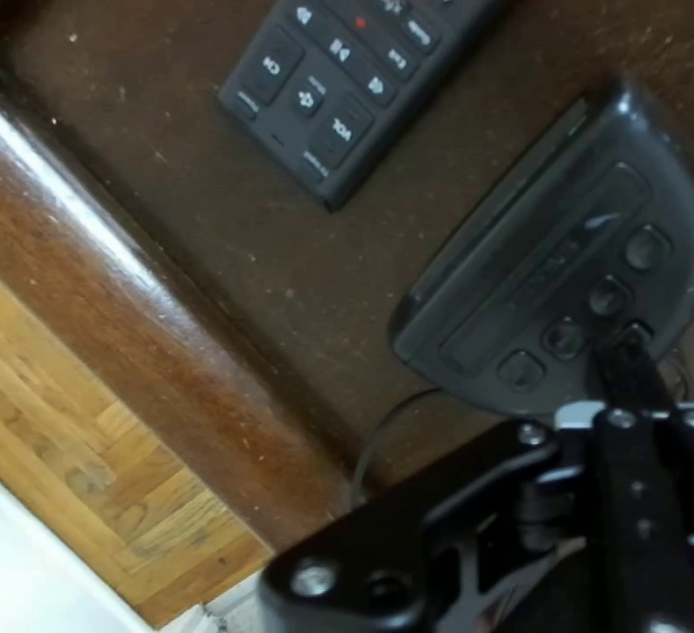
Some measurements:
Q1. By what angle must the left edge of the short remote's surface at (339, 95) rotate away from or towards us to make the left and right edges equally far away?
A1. turn it towards us by 23 deg

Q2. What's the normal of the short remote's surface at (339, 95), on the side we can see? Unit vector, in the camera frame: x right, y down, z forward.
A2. (-0.37, 0.39, -0.84)

